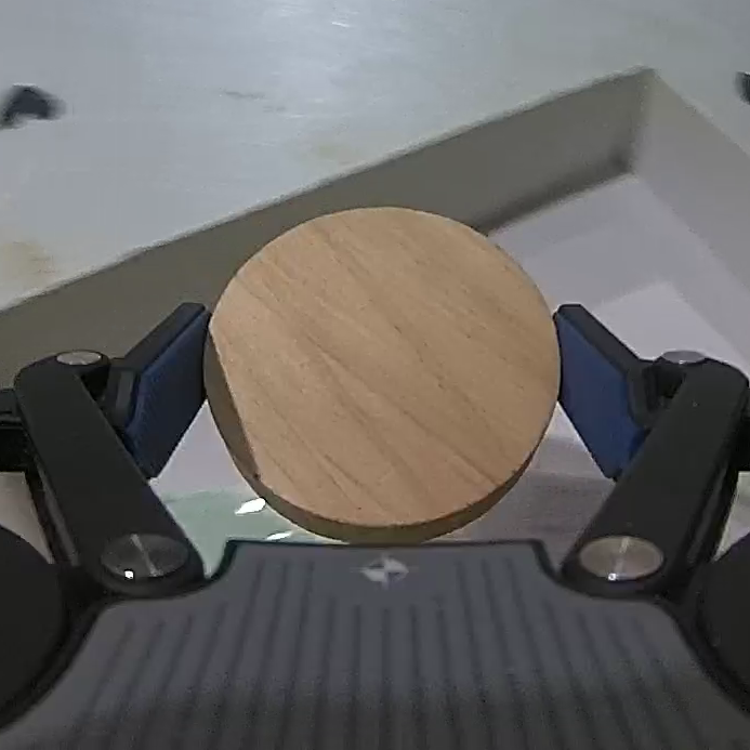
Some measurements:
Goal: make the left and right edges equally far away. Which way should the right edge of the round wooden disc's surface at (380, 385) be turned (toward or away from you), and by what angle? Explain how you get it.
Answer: Normal (right, down, forward): x=0.01, y=-0.42, z=-0.91
Result: Turn it 1° toward me
